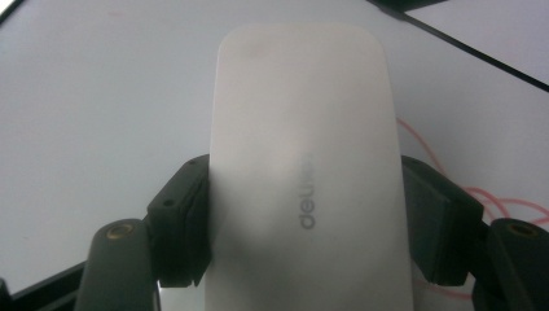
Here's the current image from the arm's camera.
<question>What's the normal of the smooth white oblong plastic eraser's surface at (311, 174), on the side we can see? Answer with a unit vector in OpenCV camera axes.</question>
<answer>x=-0.02, y=-0.26, z=-0.97</answer>
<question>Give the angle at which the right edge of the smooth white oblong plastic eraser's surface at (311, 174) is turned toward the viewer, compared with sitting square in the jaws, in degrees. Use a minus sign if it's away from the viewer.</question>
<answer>1</answer>
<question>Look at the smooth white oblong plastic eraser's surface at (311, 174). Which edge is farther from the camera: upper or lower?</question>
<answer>upper</answer>
